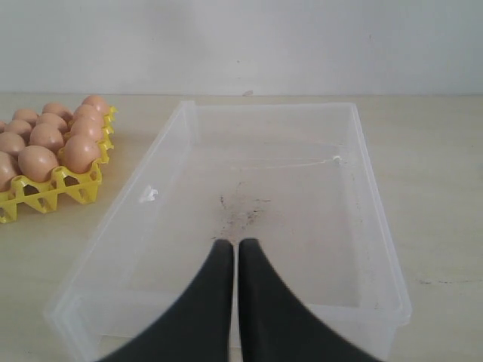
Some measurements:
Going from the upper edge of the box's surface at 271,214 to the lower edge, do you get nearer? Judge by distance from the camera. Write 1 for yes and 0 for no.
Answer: 1
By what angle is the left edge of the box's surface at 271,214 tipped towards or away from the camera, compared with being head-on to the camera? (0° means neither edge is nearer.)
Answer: away from the camera by 5 deg
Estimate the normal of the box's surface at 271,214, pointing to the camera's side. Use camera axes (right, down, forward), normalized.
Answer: (-0.10, -0.81, -0.57)
